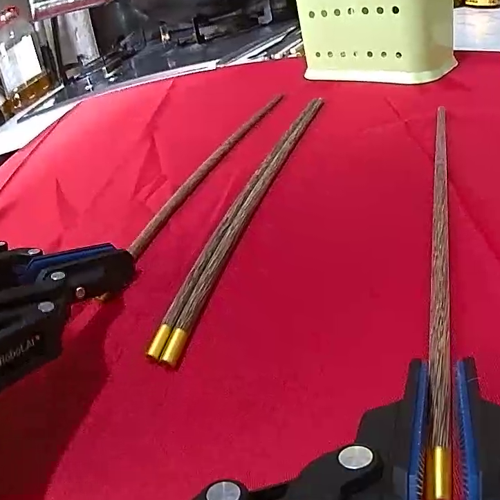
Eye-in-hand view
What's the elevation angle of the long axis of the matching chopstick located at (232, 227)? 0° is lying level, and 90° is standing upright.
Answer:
0 degrees
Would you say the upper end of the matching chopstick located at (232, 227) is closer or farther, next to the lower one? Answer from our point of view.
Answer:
farther
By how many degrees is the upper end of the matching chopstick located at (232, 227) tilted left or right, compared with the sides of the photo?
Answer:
right by 31 degrees
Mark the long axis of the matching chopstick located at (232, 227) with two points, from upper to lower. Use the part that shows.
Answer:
(320, 99) and (160, 363)
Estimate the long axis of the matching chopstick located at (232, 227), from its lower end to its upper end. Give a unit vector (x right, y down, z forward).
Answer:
(0.35, -0.65, 0.67)
